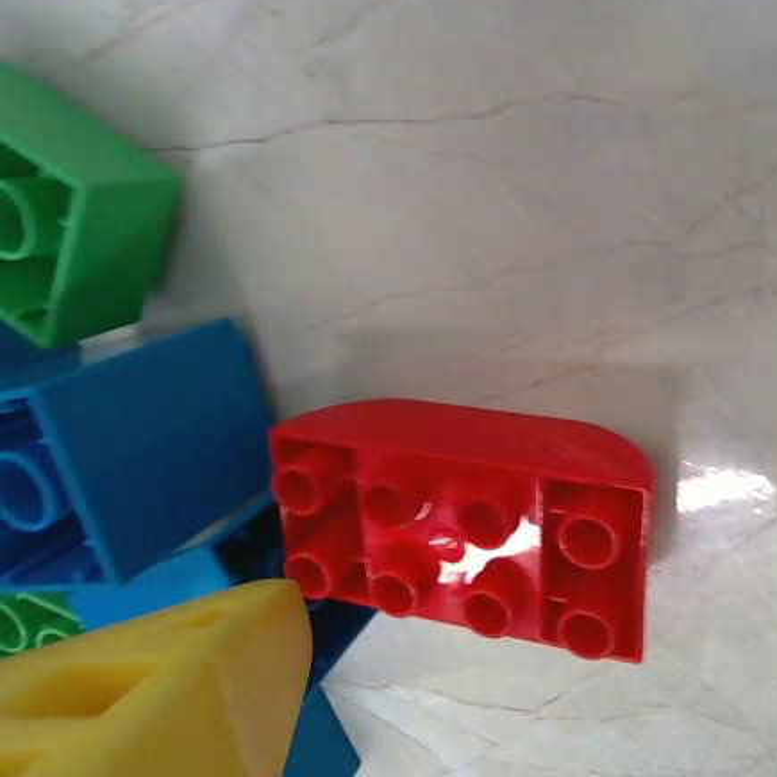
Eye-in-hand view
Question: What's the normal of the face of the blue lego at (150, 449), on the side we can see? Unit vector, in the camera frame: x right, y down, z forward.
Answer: (0.82, -0.15, -0.55)

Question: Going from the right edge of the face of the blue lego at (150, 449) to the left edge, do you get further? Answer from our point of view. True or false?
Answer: false

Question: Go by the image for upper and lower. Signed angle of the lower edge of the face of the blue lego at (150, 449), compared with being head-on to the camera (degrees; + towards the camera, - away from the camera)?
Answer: 8

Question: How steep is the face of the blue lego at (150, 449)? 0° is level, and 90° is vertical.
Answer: 89 deg

